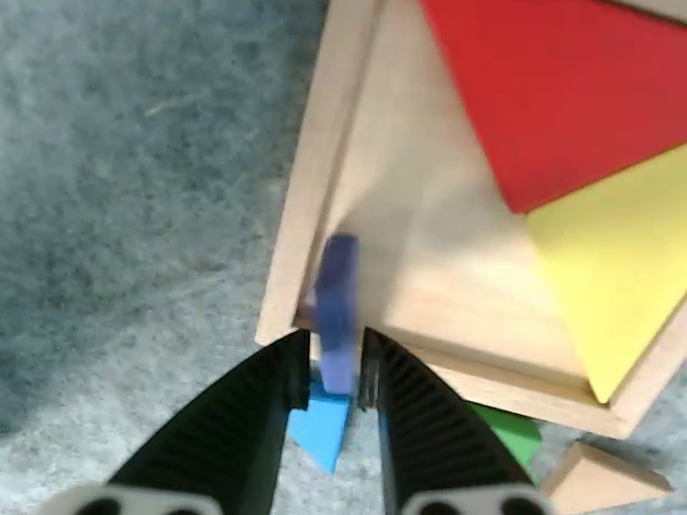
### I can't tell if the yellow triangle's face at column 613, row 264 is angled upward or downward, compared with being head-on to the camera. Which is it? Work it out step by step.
Normal (right, down, forward): (-0.07, 0.44, -0.90)
Result: downward

